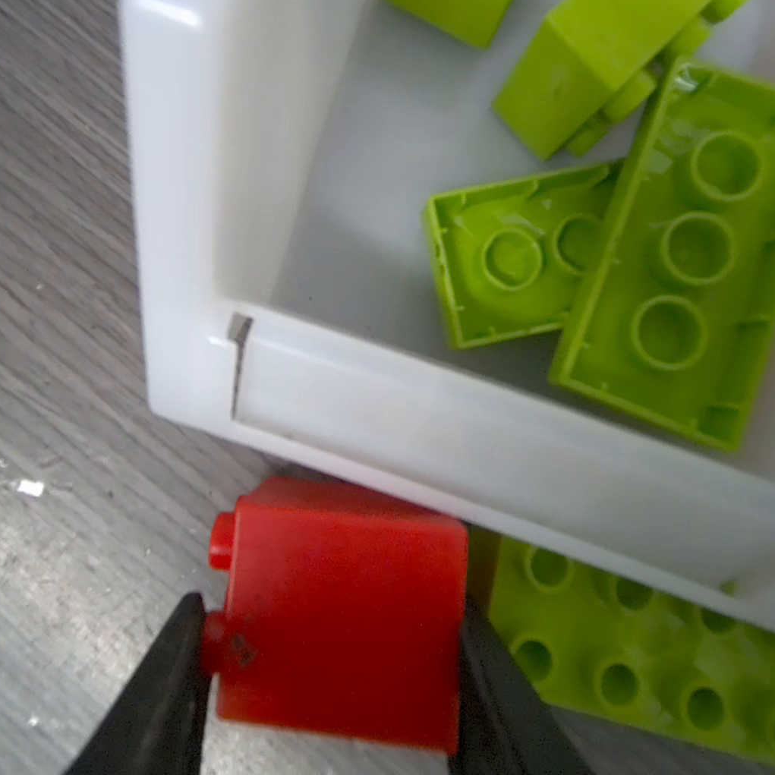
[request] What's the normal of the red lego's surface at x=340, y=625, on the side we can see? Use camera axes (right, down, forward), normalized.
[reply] [0.11, -0.03, -0.99]
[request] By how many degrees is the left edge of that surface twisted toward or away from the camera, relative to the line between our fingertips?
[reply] Away by 1 deg
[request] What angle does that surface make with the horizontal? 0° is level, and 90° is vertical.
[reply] 2 deg
